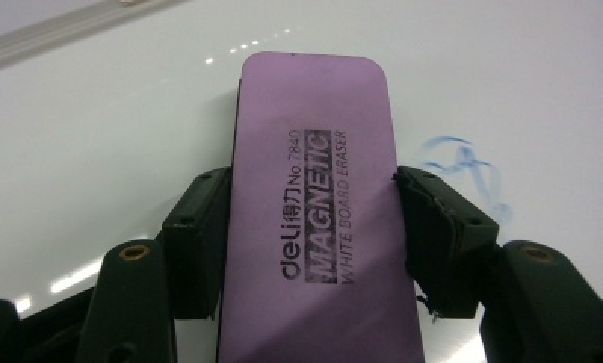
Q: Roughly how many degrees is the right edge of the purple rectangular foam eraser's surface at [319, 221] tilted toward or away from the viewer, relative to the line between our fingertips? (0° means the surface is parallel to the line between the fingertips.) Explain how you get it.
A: Normal (right, down, forward): [0.12, -0.38, -0.92]
Line between the fingertips: [1.00, 0.00, 0.06]
Result: 4° away from the viewer
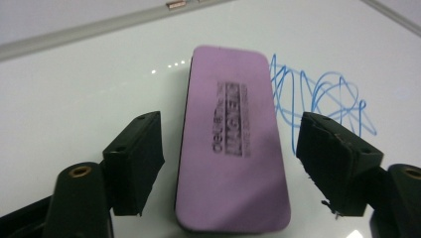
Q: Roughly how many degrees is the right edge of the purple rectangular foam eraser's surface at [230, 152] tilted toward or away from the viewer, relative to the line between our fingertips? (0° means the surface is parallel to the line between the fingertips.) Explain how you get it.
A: Normal (right, down, forward): [0.09, -0.49, -0.87]
Line between the fingertips: [1.00, 0.00, 0.00]
Result: 5° away from the viewer
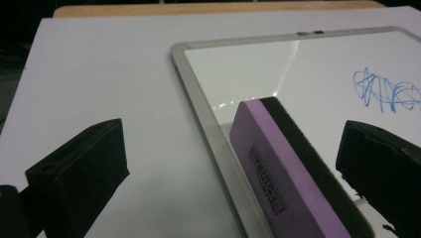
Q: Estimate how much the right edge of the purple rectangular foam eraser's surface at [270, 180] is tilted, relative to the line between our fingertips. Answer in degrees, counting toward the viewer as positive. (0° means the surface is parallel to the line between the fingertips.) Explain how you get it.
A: Normal (right, down, forward): [-0.93, 0.13, -0.36]
Line between the fingertips: [1.00, 0.00, 0.00]
Result: 68
